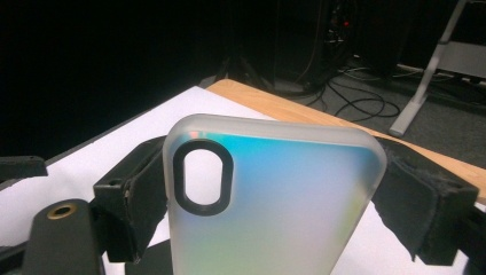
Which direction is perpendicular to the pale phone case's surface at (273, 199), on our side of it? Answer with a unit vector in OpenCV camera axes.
(-0.01, 0.45, -0.89)
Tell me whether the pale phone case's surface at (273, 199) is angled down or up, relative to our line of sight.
down
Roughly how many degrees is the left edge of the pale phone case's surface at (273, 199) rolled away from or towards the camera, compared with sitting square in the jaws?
away from the camera by 1°
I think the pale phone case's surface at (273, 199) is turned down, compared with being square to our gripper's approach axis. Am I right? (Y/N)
Y
